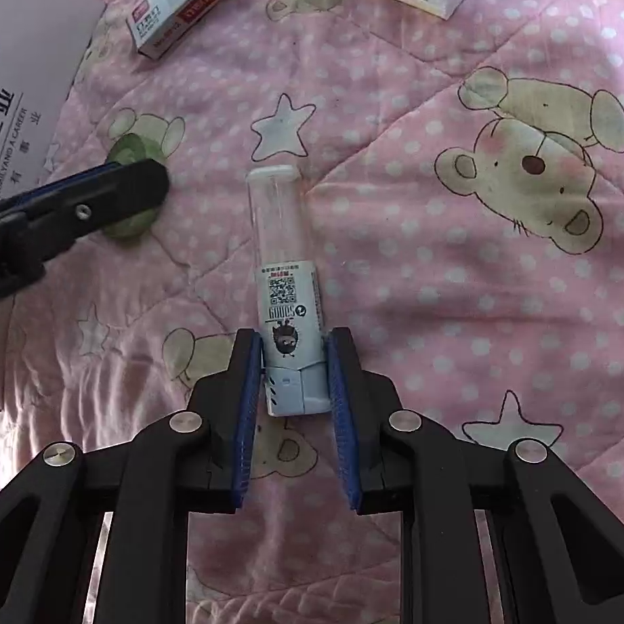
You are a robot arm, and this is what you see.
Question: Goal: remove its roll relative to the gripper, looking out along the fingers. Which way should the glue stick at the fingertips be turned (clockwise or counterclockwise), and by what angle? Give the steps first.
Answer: Ends: upper (x=273, y=165); lower (x=299, y=415)
Axis, lower to upper (right, down, forward): (-0.12, -0.97, 0.19)
Fingers: (-0.06, -0.43, 0.90)
Result: Turn it 8° clockwise.

